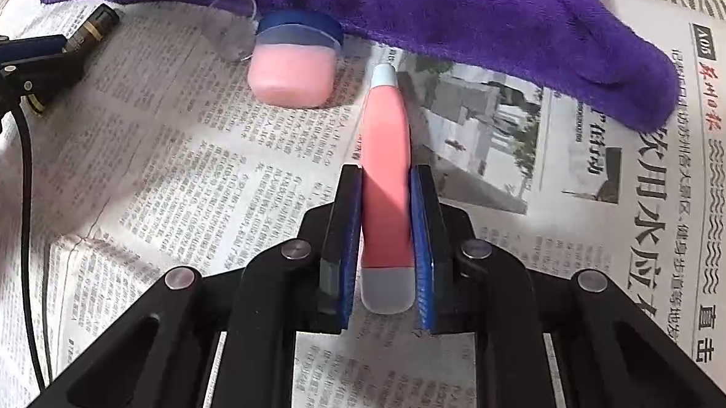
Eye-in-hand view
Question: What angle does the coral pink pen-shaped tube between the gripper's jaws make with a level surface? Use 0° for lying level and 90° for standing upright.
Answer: 5°.

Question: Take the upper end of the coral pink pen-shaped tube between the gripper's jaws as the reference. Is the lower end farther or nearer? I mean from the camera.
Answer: Nearer.

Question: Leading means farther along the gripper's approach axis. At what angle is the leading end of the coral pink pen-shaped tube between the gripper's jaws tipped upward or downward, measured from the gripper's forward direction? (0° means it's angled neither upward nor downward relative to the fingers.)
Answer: Upward by 46°.

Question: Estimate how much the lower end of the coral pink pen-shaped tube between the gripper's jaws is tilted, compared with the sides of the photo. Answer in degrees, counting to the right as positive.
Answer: 1

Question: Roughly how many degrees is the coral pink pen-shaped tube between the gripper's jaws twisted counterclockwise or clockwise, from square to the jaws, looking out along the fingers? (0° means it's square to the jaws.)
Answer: Counterclockwise by 1°.

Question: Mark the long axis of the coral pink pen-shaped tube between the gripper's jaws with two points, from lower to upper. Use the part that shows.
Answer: [388, 313] and [385, 63]

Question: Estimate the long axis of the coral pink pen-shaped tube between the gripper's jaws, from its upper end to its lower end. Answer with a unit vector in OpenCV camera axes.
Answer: [-0.01, 0.98, -0.18]

